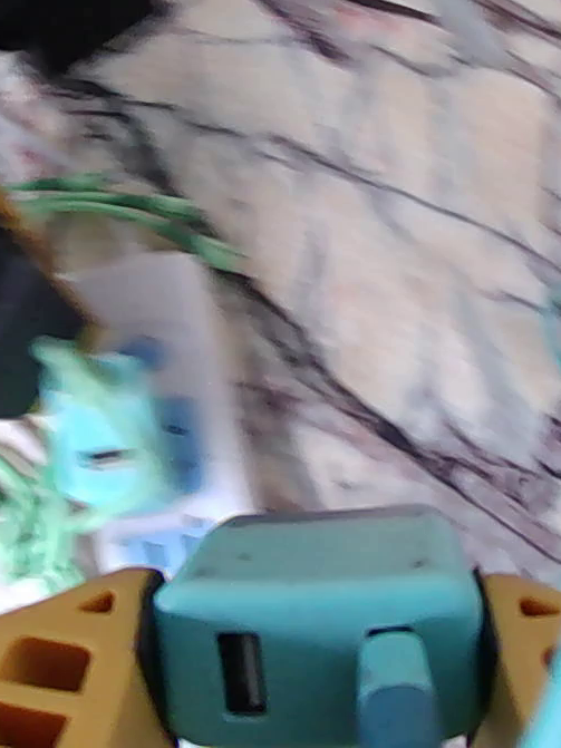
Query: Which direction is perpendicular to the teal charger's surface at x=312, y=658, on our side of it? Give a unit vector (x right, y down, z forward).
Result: x=-0.06, y=0.12, z=-0.99
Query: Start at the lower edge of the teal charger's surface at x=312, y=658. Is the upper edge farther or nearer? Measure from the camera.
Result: Nearer
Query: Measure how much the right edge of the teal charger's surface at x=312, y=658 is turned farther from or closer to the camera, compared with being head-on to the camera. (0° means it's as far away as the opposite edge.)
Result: 1° closer to the camera
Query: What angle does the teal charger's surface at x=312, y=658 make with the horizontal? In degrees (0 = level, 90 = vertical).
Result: 20°
